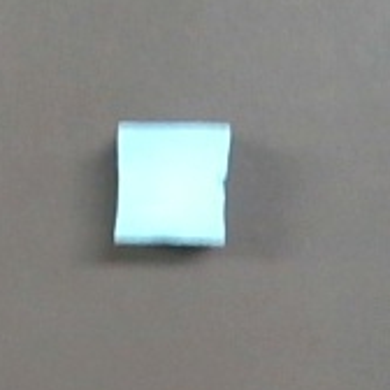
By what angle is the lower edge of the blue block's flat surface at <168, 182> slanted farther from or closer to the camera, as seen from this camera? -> 2° closer to the camera
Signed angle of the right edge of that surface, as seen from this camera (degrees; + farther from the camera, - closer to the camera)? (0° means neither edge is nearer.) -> 2
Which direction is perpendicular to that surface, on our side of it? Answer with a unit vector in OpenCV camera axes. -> x=0.07, y=-0.02, z=-1.00
